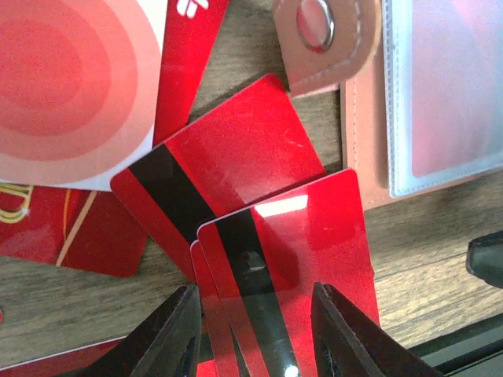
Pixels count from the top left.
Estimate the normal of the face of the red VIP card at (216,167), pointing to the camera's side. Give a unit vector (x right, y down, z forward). x=0.31, y=0.23, z=-0.92
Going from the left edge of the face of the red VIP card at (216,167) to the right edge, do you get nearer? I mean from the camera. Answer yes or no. no
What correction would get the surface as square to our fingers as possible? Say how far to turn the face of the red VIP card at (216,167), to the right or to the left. turn it to the left by 19 degrees
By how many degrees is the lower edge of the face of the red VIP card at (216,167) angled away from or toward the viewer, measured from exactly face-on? away from the viewer by 10 degrees
